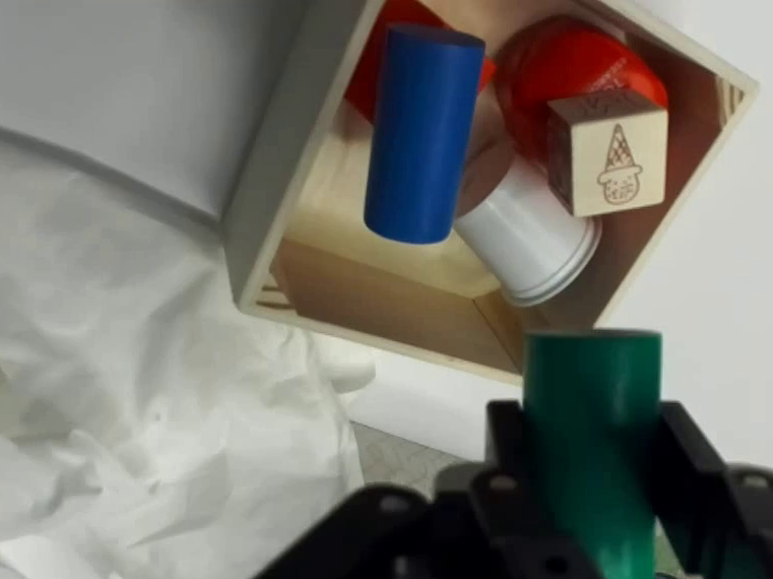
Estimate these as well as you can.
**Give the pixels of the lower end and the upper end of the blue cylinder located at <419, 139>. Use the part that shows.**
<404, 242> and <434, 27>

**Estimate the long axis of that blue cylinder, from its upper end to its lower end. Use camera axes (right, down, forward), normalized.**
[-0.12, 0.90, 0.41]

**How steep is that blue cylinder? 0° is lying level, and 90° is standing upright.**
4 degrees

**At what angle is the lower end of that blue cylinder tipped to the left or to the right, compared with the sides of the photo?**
8 degrees to the left

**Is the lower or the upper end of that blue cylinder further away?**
The lower end

